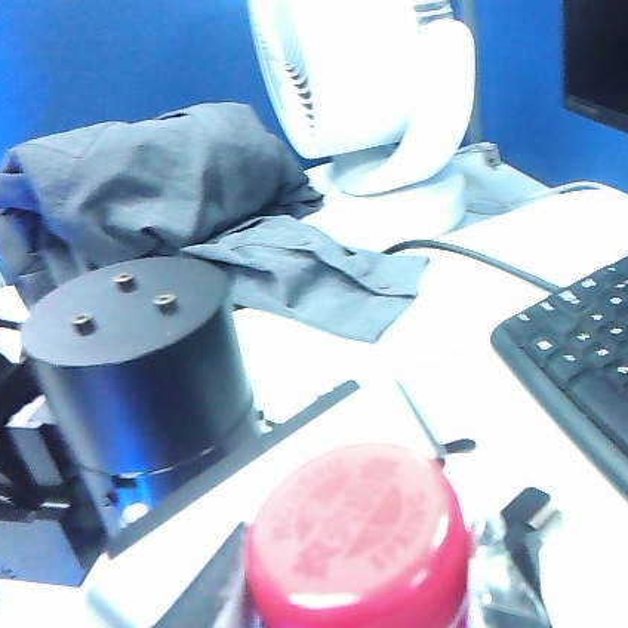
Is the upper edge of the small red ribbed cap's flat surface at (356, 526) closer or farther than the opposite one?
farther

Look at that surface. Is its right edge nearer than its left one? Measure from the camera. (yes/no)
yes

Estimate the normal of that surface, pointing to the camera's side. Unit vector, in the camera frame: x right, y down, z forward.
(-0.13, -0.84, -0.53)

